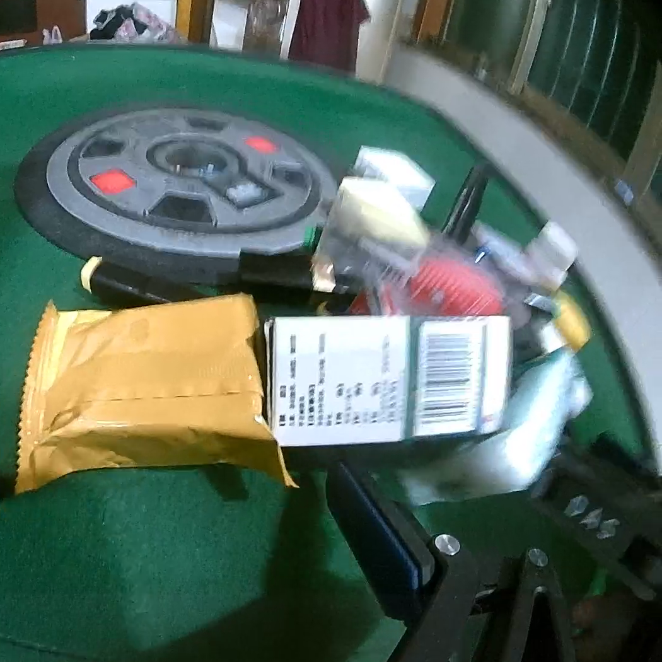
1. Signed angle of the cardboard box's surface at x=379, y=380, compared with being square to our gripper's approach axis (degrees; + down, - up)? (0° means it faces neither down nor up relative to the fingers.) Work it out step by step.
Normal (right, down, forward): x=0.13, y=-0.12, z=-0.98
Fingers: x=-0.43, y=-0.21, z=0.88
Result: -19
